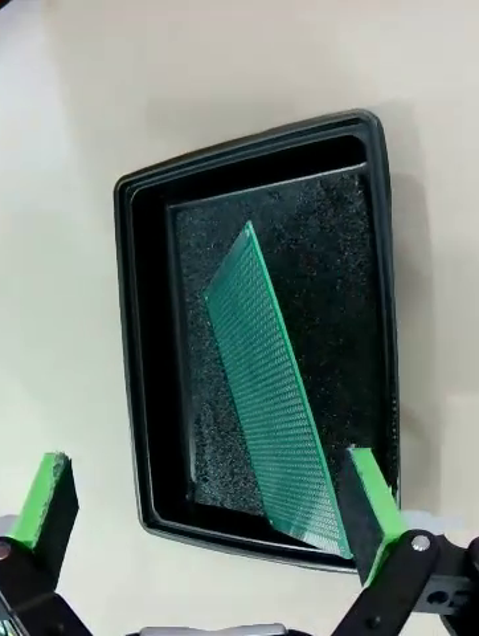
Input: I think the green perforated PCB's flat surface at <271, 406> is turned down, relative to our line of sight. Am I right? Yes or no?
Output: Yes
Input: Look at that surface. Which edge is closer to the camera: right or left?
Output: The right edge
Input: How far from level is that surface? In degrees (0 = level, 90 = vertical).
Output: 37°
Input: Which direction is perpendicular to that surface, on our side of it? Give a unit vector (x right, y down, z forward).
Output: (-0.89, 0.18, -0.42)
